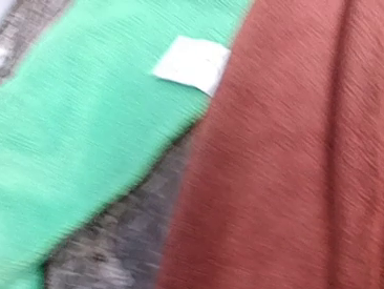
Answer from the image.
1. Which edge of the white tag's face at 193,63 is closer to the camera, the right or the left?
Right
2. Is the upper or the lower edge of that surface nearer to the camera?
Lower
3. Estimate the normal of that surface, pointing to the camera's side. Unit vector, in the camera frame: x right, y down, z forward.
(-0.41, -0.37, -0.83)
